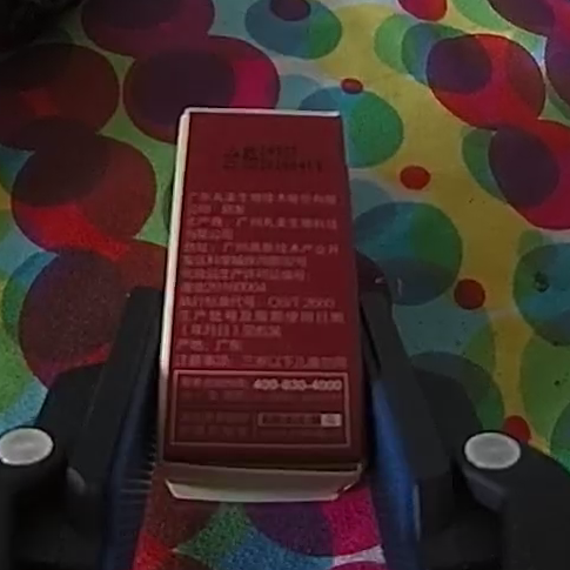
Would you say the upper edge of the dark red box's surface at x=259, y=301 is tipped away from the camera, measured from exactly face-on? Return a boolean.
True
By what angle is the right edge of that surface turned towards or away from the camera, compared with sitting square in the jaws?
2° towards
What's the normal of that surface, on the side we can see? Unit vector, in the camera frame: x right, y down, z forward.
[0.02, -0.41, -0.91]
